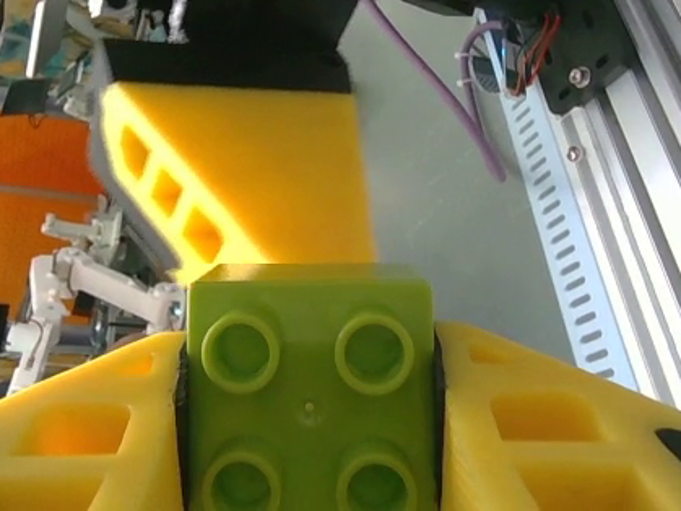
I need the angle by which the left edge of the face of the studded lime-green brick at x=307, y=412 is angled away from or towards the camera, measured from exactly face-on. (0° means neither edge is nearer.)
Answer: Away by 3°
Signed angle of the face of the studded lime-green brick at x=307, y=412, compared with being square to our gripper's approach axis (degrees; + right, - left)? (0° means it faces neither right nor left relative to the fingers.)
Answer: -3
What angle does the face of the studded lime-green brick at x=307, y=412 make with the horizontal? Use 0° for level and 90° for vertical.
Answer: 66°
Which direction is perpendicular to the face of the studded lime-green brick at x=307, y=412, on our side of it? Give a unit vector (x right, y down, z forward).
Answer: [0.01, 0.05, -1.00]
